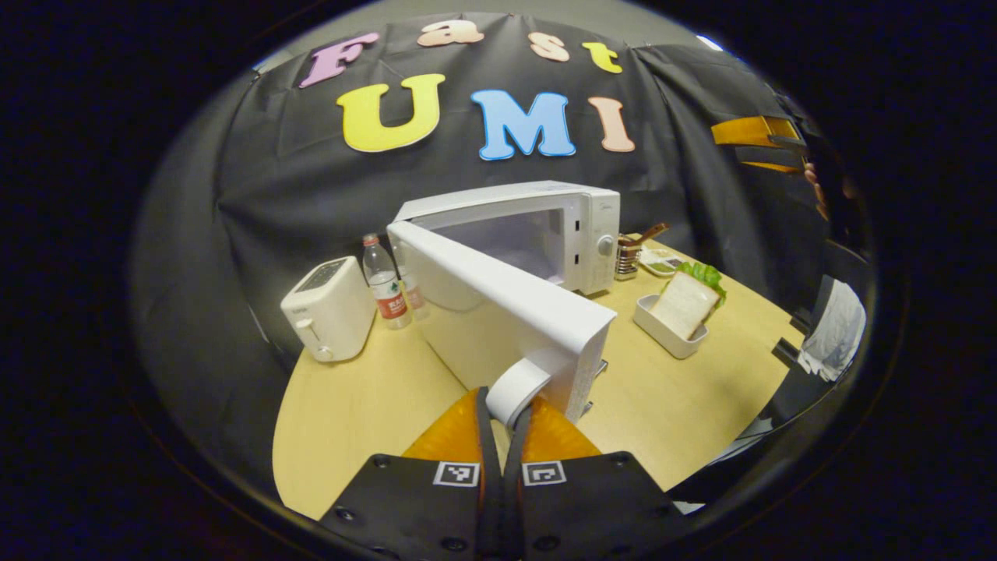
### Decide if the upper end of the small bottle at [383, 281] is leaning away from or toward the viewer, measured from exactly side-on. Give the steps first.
Ends: upper [369, 233]; lower [401, 328]
Axis, lower to upper (right, down, forward): (-0.17, -0.94, -0.30)
Result: toward

